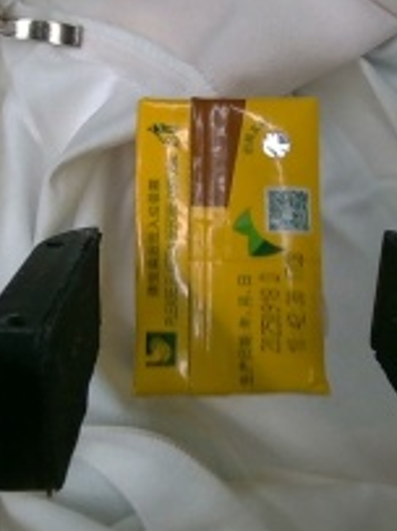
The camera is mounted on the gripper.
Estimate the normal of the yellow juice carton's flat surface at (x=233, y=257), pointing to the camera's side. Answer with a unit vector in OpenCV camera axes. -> x=0.04, y=-0.11, z=-0.99
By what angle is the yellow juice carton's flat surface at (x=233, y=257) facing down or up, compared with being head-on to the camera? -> Up by 7 deg.
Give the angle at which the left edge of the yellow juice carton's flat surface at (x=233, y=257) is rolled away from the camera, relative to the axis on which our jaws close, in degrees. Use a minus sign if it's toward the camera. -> 0
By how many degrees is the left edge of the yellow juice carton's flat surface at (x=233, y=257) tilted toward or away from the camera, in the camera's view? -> Toward by 6 deg.
